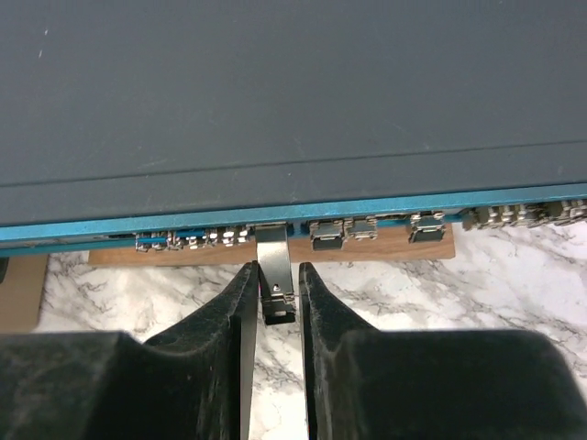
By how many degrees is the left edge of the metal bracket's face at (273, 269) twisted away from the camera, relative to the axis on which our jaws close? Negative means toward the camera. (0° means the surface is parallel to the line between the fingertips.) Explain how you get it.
Normal (right, down, forward): (-0.05, -0.12, -0.99)
Line between the fingertips: (1.00, -0.02, -0.02)
Result: 2
